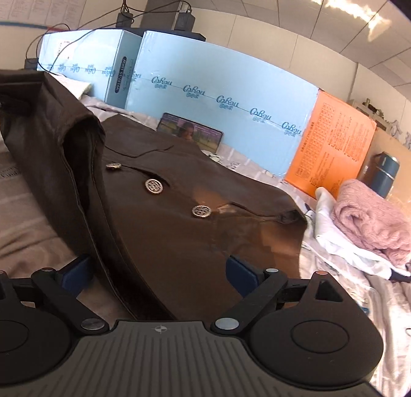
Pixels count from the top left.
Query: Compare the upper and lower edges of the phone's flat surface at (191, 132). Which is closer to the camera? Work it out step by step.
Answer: Normal (right, down, forward): [0.08, -0.16, -0.98]
Result: lower
